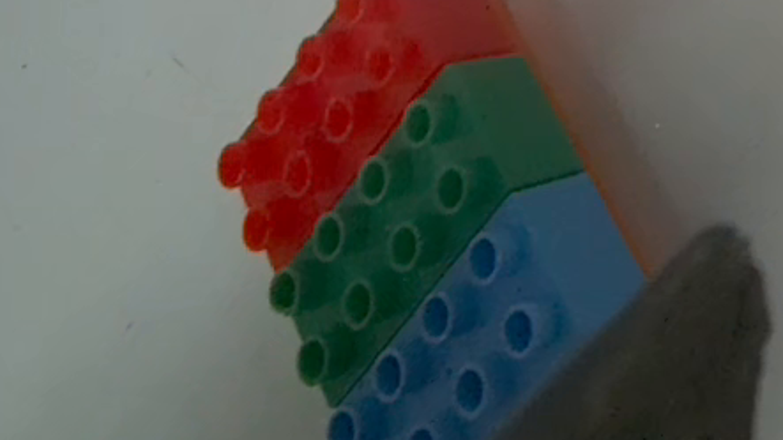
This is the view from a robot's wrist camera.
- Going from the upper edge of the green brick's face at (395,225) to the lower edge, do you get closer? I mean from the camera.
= no
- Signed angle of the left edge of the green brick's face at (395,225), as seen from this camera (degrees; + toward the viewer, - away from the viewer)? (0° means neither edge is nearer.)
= -51
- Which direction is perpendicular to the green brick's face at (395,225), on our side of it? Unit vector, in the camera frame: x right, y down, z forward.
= (-0.77, 0.11, -0.63)
